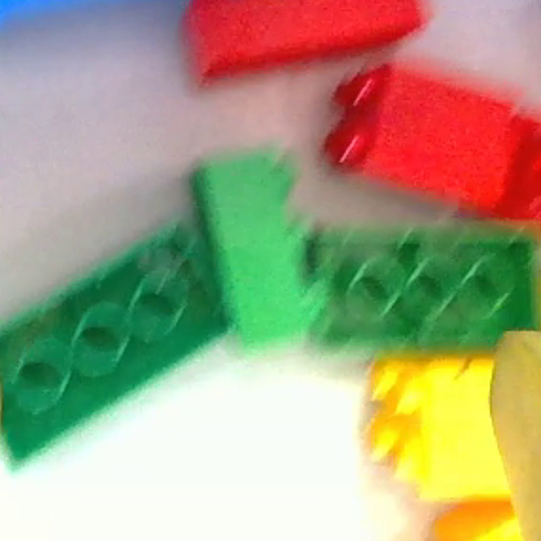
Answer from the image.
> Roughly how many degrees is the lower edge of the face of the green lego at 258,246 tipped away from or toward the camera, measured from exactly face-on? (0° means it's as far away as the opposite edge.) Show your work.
Normal (right, down, forward): [0.22, 0.07, -0.97]
Result: away by 2 deg
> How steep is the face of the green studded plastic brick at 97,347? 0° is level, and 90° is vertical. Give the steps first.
Normal (right, down, forward): [0.23, 0.00, -0.97]
Up: [0.23, 0.09, -0.97]
Result: 5 deg
